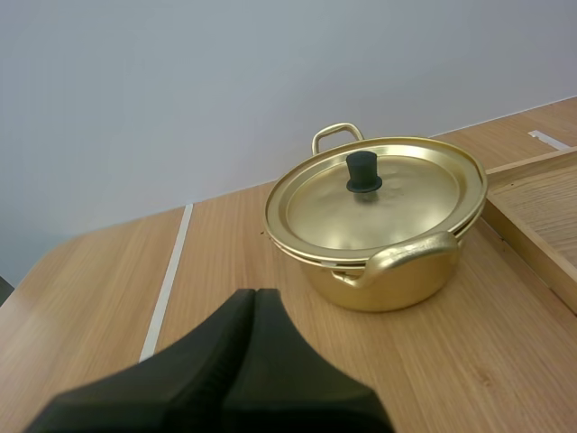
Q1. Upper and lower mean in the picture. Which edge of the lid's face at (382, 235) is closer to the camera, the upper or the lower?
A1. Lower.

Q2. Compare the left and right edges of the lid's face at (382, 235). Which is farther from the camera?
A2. Left.

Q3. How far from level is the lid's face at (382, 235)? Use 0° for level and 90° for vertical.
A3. 1°.

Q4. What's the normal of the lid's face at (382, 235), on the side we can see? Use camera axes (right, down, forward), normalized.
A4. x=-0.28, y=-0.80, z=-0.53

